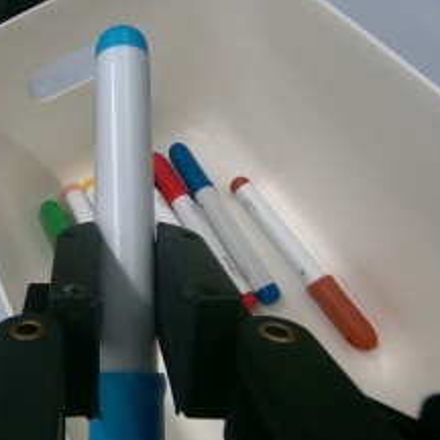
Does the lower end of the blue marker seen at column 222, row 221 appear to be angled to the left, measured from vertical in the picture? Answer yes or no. No.
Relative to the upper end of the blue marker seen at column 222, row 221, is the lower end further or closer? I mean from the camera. Closer.
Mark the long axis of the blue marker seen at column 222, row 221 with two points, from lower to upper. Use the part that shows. column 273, row 302 and column 173, row 144
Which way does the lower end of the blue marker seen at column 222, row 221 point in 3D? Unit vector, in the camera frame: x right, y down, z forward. [0.50, 0.82, -0.28]
